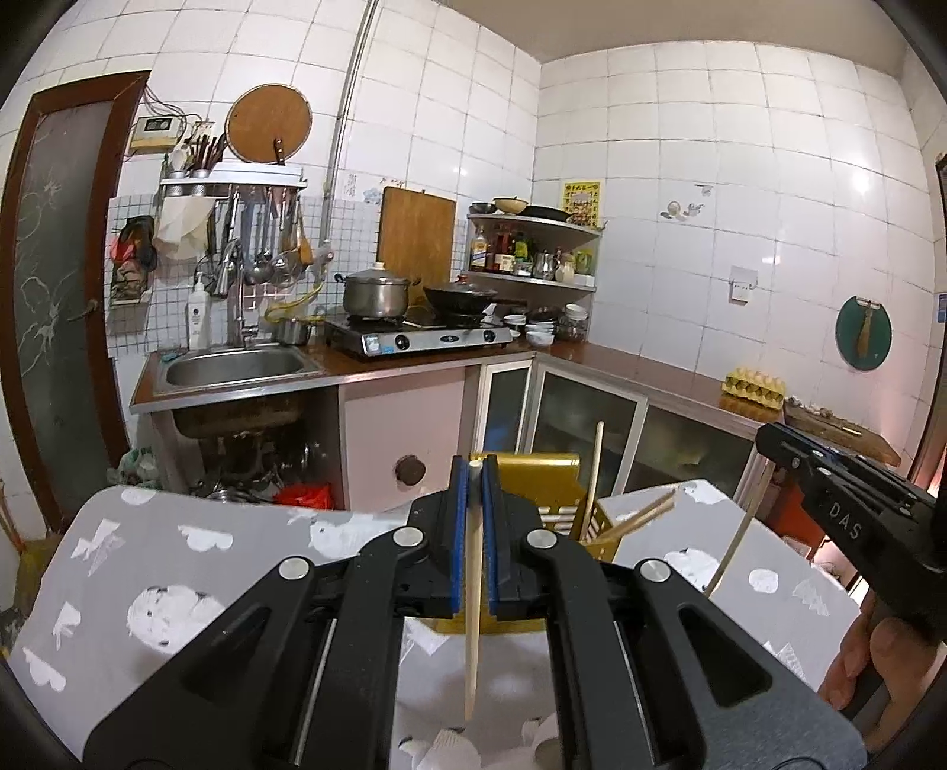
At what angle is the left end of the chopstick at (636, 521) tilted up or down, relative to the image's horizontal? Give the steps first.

Ends: left (590, 546); right (680, 493)
Result: 30 degrees down

